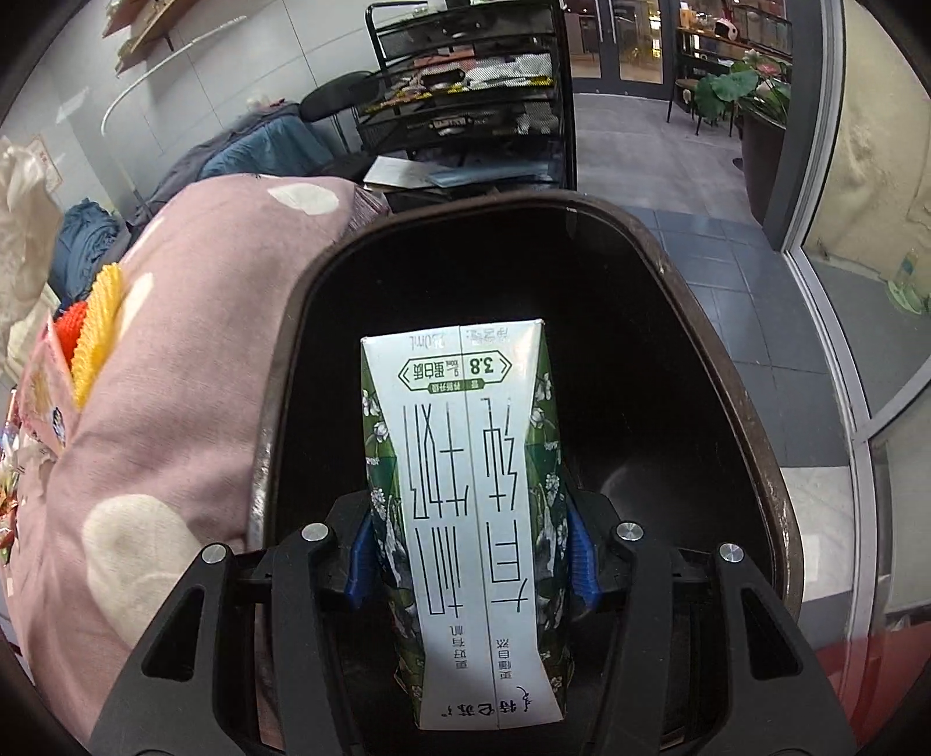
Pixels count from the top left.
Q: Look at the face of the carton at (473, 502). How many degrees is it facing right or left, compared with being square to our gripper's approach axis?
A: Right by 2°.
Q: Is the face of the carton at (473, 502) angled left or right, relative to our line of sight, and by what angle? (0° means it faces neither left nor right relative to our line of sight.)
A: Right by 2°.
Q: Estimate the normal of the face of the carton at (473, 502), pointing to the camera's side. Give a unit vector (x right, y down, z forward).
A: x=0.02, y=-0.16, z=-0.99
